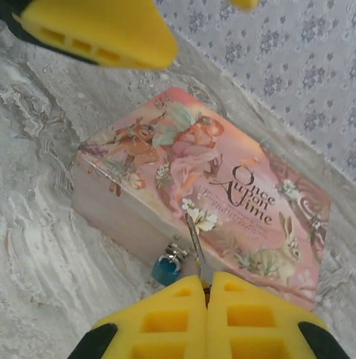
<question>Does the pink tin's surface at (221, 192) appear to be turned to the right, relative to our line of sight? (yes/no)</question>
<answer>yes</answer>
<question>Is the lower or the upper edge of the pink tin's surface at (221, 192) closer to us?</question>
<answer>lower</answer>
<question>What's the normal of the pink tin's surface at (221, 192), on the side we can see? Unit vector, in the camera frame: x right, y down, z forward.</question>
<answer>x=0.35, y=-0.60, z=-0.72</answer>
